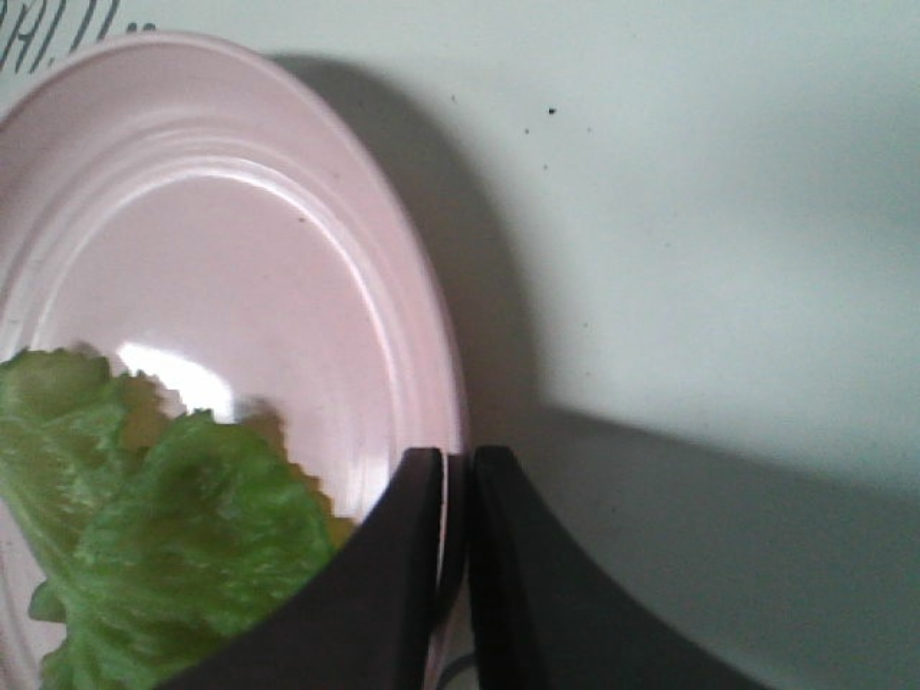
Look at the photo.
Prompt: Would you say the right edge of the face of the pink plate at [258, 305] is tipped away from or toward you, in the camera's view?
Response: Toward.

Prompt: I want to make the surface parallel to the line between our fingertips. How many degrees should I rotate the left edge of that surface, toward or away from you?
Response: Turn it toward me by 30 deg.

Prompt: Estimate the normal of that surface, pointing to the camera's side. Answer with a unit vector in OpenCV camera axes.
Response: (-0.49, 0.03, -0.87)

